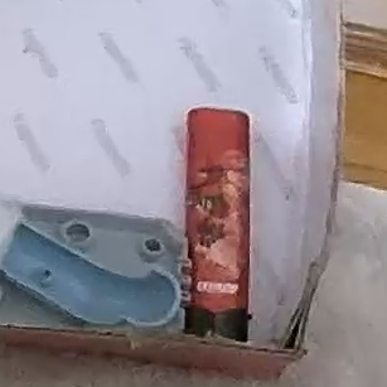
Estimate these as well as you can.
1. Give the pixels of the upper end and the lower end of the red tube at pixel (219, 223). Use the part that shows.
(215, 108) and (218, 339)
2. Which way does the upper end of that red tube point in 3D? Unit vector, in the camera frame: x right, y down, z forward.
[0.01, -0.95, 0.31]
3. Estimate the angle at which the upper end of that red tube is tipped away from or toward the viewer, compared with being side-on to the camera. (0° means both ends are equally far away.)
16° away from the viewer
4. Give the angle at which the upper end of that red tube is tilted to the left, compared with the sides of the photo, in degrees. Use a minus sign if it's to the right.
1
